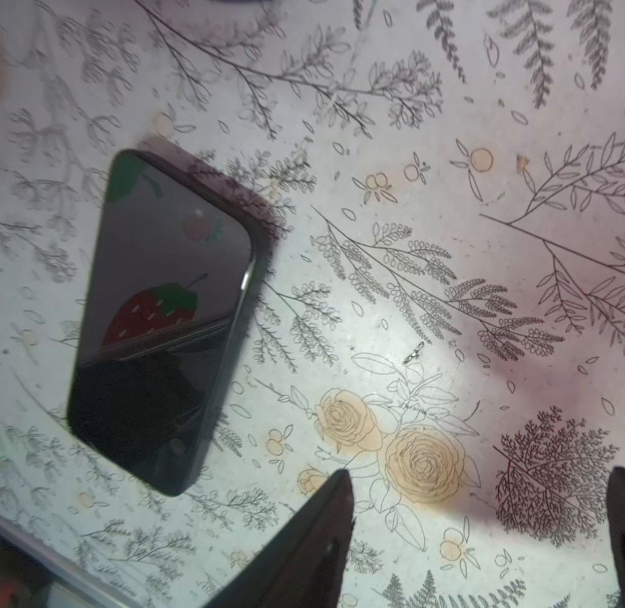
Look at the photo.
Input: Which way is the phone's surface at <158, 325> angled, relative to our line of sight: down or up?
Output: down
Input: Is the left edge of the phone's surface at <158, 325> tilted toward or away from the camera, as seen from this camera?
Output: away from the camera
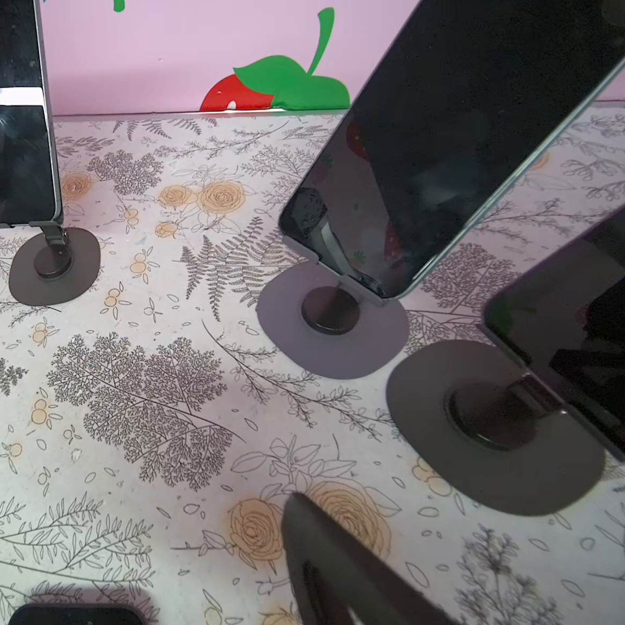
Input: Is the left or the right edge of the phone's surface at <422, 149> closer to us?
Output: the right edge
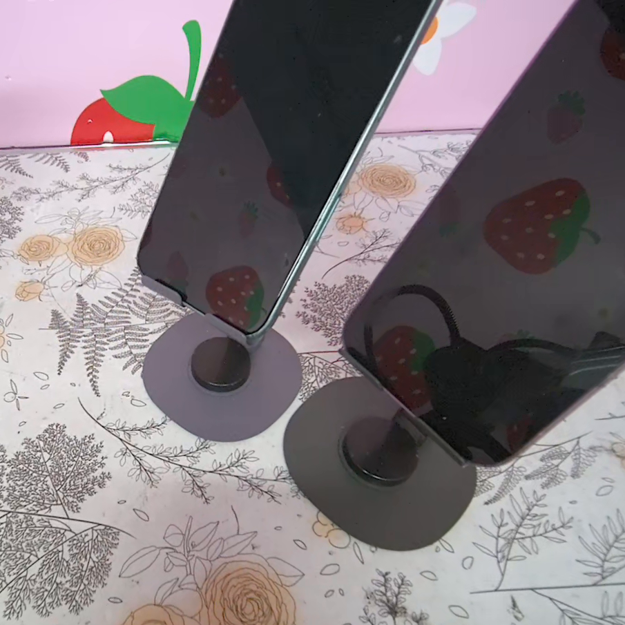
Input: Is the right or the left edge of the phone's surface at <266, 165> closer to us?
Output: the right edge
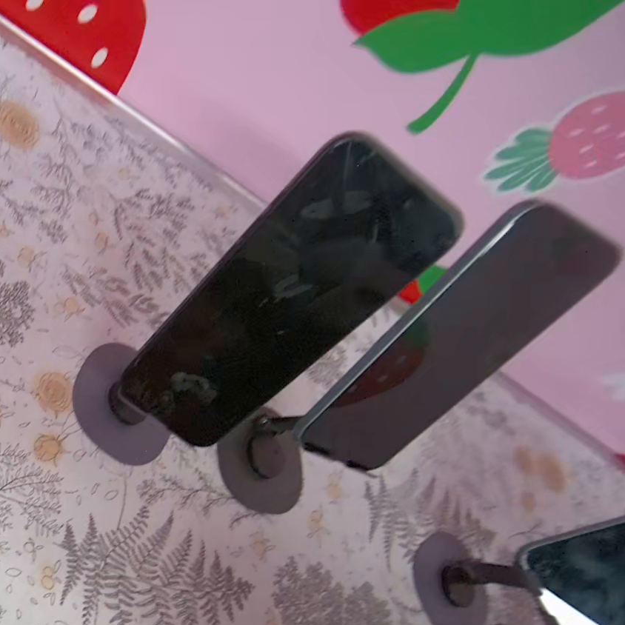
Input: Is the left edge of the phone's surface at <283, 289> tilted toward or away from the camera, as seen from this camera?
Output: toward the camera
